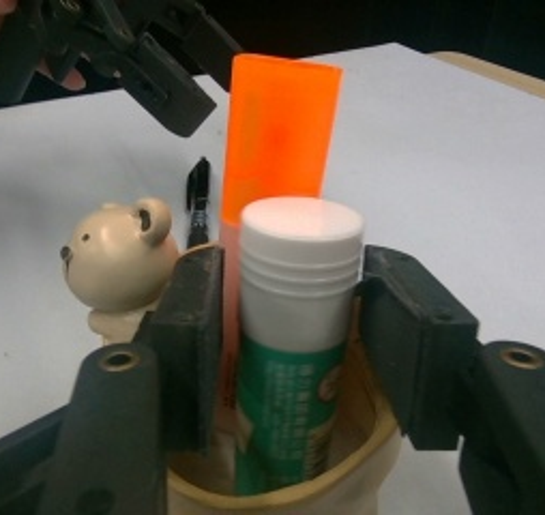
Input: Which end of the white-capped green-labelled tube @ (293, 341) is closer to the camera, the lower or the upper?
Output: The upper end
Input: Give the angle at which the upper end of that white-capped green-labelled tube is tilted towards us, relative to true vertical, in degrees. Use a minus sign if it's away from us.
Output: -17
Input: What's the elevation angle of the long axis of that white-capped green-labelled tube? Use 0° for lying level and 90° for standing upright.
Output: 72°
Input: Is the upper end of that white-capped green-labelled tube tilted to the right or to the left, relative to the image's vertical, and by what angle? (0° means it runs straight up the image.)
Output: 6° to the right
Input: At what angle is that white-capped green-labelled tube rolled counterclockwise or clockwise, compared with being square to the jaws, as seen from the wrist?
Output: 3° clockwise
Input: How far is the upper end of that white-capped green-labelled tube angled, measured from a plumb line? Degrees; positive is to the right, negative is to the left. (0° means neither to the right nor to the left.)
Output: 4
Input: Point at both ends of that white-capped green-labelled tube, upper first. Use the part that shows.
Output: (308, 197) and (276, 499)
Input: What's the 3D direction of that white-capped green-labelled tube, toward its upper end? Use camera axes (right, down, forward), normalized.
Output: [0.07, -0.93, -0.37]
